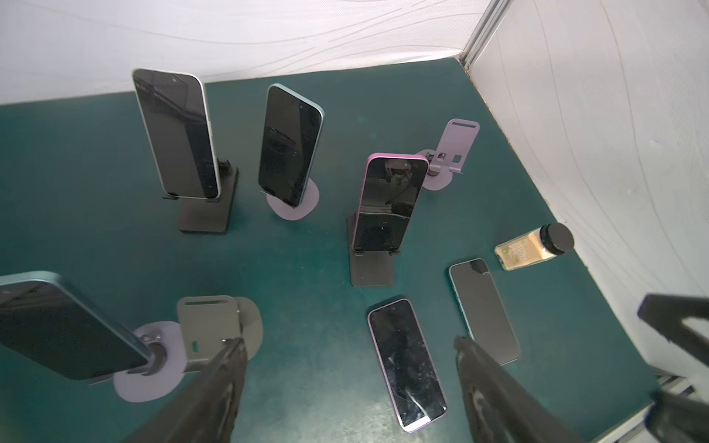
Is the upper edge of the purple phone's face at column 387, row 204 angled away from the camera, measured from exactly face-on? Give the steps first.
Normal (right, down, forward): x=0.11, y=0.70, z=-0.70
Result: no
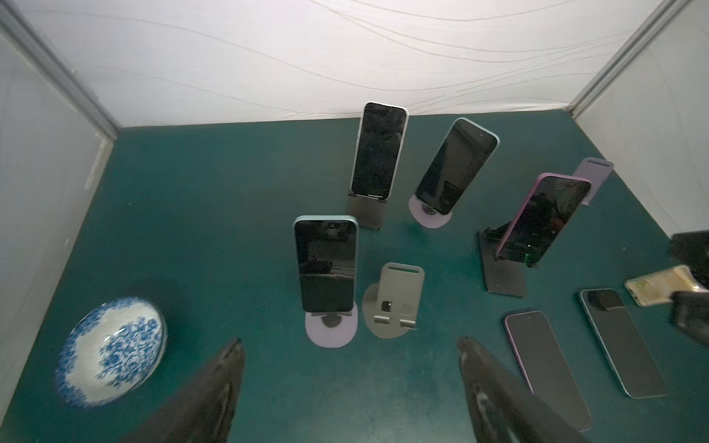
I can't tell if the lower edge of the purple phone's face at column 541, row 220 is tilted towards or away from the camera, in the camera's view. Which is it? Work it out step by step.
Normal (right, down, forward): x=-0.09, y=0.58, z=-0.81
Result: away
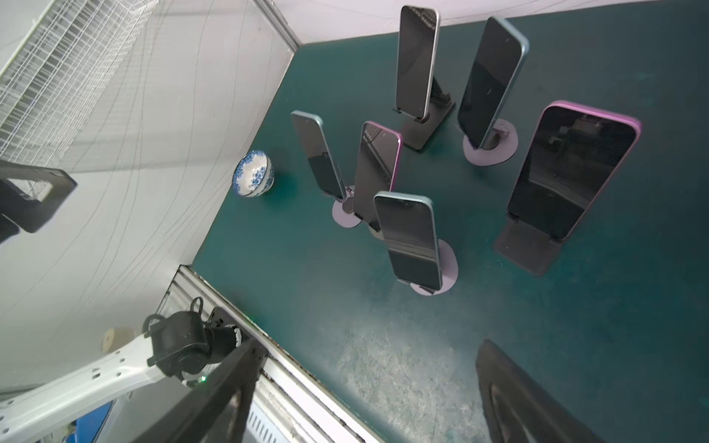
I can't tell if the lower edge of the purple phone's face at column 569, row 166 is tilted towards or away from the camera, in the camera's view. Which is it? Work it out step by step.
Normal (right, down, forward): x=-0.74, y=0.59, z=-0.31
Result: away
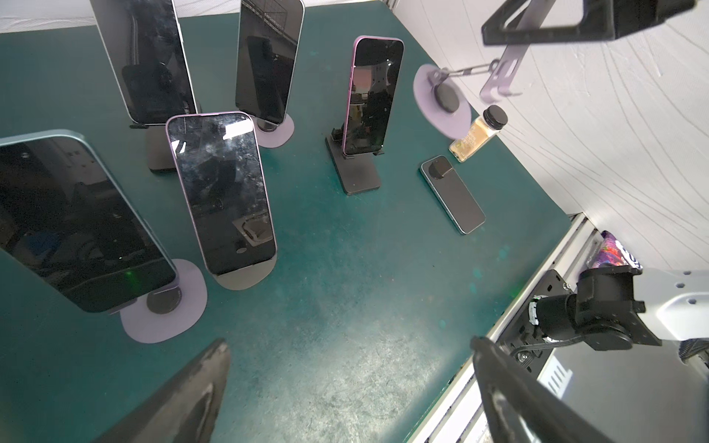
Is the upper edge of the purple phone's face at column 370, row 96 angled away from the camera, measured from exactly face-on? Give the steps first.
Normal (right, down, forward): x=0.43, y=0.67, z=-0.61
Result: no
